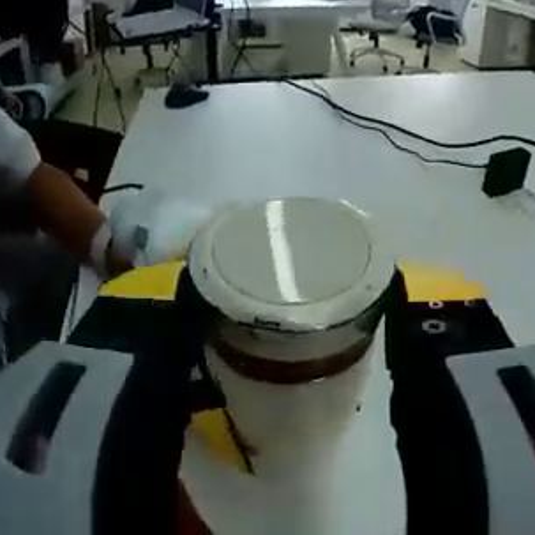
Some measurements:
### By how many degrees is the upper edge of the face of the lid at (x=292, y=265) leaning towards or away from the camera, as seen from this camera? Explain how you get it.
Normal (right, down, forward): x=-0.05, y=-0.63, z=-0.77
Result: away by 39 degrees

